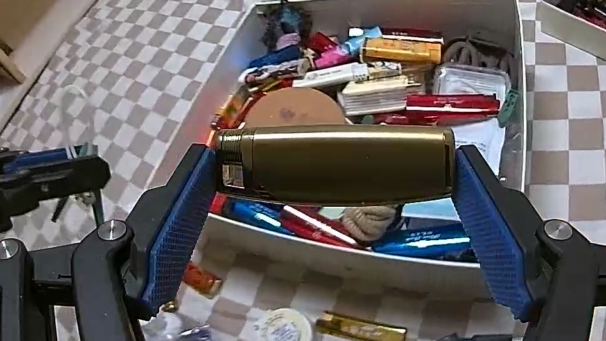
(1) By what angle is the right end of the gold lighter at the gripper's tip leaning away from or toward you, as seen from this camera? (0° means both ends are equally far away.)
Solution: Toward by 7°
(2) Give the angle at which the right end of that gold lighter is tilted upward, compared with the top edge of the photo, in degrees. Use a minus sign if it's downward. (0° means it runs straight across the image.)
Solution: -1
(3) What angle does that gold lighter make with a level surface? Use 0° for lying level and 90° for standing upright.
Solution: 11°
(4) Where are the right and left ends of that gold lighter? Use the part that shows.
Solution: [457, 166] and [211, 161]
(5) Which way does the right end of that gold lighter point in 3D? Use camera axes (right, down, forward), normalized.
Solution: x=0.98, y=0.03, z=-0.19
